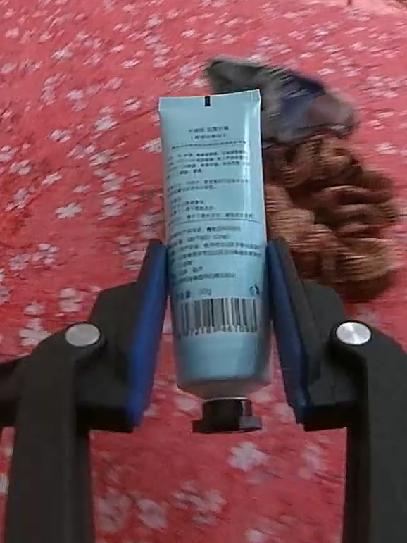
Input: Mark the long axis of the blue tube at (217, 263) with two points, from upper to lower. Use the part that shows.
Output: (208, 93) and (226, 431)
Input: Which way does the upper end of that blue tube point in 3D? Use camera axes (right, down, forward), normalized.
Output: [-0.03, -0.93, 0.36]
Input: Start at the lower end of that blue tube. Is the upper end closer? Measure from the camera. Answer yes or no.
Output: no
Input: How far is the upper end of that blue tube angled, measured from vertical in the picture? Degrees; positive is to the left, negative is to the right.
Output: 3
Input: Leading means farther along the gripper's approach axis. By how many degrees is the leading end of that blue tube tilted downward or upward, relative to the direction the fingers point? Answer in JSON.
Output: {"direction": "up", "degrees": 38}
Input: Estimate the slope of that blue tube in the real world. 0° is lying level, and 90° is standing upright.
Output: 8 degrees
